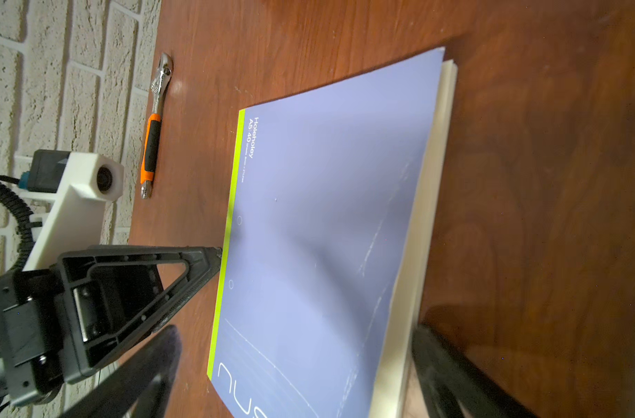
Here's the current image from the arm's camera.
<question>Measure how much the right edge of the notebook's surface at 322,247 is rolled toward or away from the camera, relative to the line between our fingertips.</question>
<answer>Toward the camera by 42°</answer>
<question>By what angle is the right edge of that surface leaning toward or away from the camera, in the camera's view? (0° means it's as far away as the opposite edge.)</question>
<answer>Toward the camera by 36°</answer>
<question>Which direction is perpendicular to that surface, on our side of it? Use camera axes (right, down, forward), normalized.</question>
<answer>x=-0.60, y=-0.07, z=-0.79</answer>
